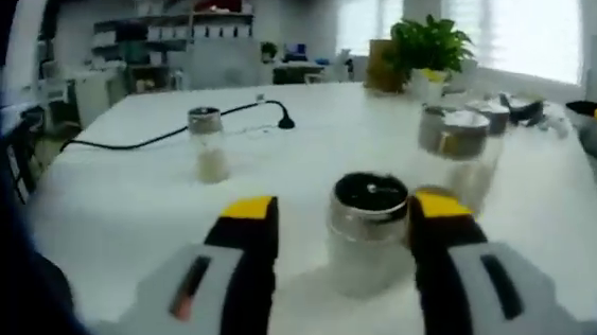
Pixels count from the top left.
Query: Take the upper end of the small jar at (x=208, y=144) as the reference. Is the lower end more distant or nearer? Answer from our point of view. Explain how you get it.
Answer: Ends: lower (x=216, y=182); upper (x=203, y=106)
Axis, upper to lower (right, down, forward): x=0.02, y=0.86, z=0.50
Result: more distant
